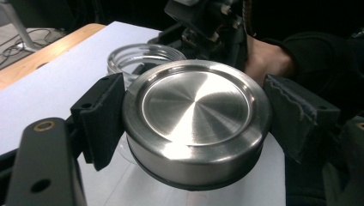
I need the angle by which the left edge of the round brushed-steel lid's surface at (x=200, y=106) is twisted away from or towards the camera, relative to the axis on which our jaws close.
2 degrees away from the camera.
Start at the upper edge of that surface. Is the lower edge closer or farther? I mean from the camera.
Closer.
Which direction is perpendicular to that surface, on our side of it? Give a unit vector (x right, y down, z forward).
x=-0.04, y=-0.68, z=-0.74
